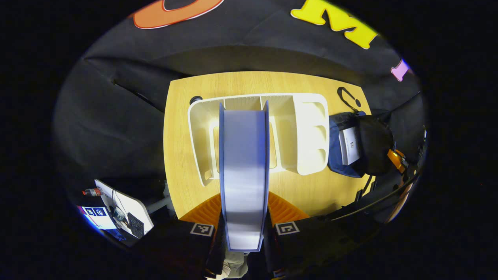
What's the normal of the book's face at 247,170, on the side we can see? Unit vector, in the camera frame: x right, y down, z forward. [0.03, -0.09, -1.00]
